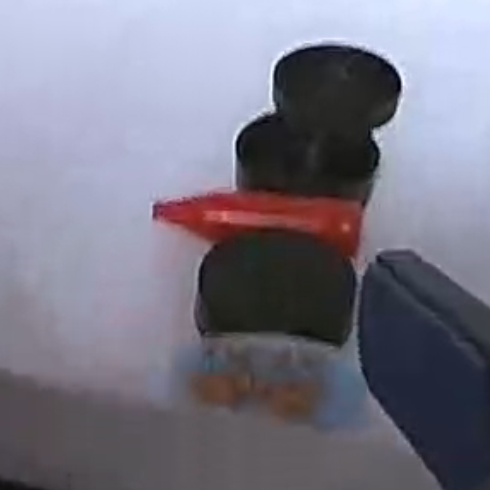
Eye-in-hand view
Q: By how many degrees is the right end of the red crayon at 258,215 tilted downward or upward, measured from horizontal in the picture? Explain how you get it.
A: Ends: right 362,217; left 153,212
Result: downward by 1°
